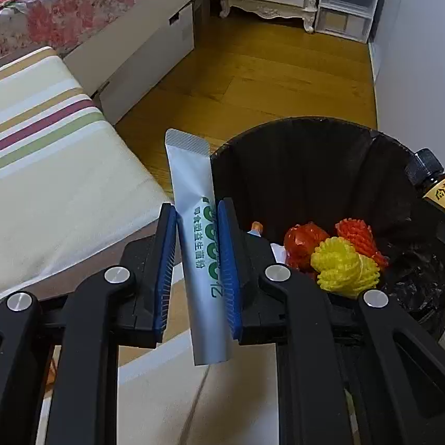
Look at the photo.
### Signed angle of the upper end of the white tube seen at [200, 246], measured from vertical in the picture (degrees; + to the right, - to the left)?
-6

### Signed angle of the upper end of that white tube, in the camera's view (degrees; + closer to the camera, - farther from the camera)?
-22

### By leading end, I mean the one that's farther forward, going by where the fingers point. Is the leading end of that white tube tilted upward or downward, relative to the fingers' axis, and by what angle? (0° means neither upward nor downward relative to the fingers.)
Up by 35 deg

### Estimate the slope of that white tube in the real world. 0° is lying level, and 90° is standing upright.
4 deg

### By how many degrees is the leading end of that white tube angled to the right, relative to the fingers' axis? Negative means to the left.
-6

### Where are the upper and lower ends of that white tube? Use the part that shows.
[187, 127] and [213, 363]

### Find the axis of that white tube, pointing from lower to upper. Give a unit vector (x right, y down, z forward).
[-0.14, -0.91, 0.38]

